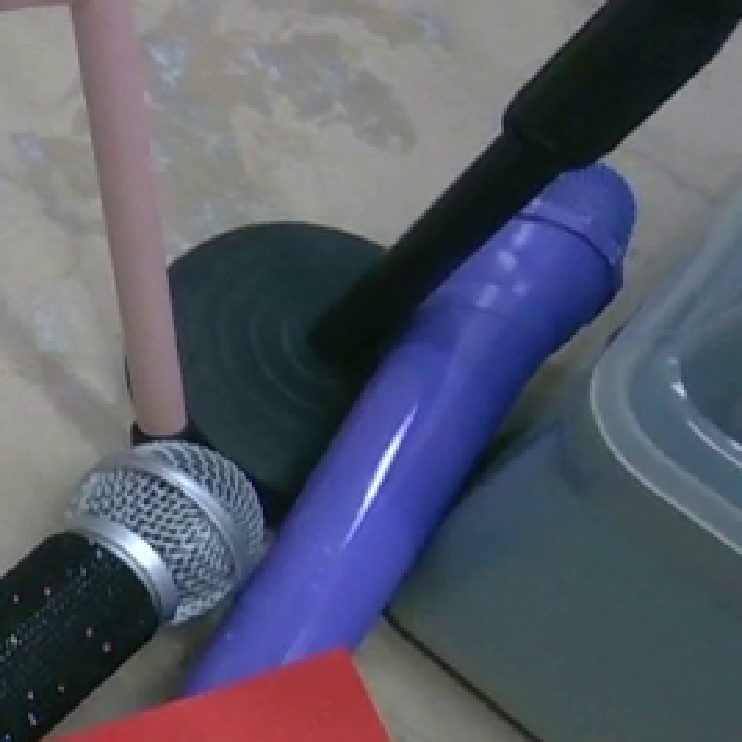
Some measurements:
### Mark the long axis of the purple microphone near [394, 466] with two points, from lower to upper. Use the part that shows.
[220, 715] and [606, 166]

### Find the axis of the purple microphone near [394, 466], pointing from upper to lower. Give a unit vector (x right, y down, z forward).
(-0.41, 0.70, -0.59)

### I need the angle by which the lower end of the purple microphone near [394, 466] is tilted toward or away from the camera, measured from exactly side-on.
35° toward

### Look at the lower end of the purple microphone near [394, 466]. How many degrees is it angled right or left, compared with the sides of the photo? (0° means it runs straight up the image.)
35° left

